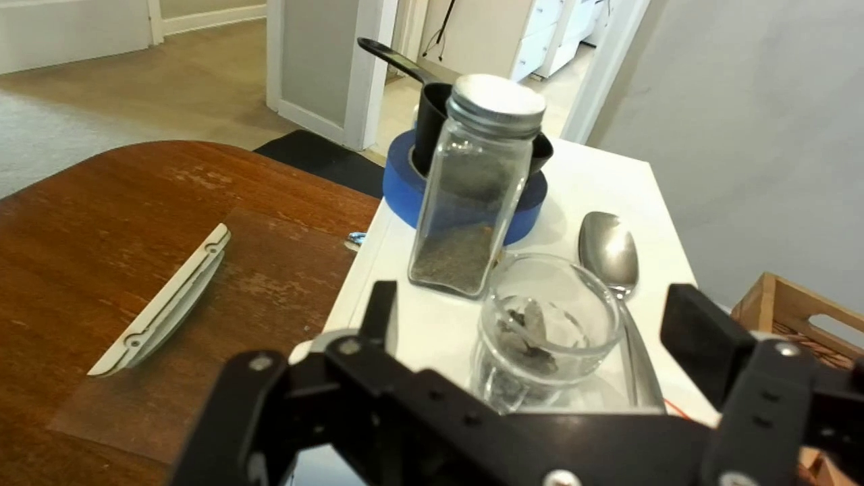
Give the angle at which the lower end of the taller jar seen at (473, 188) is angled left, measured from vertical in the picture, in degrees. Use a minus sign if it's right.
17
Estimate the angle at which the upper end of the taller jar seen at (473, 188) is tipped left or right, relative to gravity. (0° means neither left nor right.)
0 degrees.
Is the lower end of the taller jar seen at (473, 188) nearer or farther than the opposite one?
Farther.
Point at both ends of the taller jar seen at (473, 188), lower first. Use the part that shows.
(442, 292) and (506, 79)
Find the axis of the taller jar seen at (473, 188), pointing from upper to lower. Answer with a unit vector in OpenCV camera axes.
[-0.20, 0.78, 0.59]
